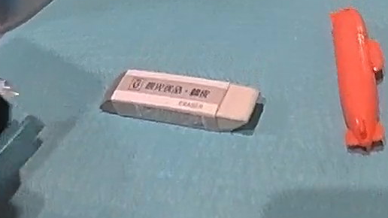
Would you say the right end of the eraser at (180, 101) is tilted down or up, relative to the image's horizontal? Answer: down
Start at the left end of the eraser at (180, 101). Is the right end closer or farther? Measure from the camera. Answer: closer
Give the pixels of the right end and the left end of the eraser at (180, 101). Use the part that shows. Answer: (256, 114) and (104, 90)
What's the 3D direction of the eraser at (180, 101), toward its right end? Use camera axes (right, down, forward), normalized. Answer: x=0.90, y=0.17, z=-0.40
